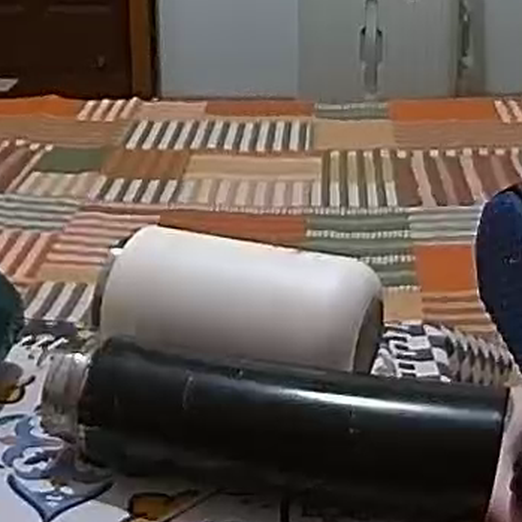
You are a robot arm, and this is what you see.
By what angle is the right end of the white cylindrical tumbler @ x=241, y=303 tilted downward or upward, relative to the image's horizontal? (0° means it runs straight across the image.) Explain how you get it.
Ends: right x=383, y=325; left x=100, y=276
Result: Downward by 10°
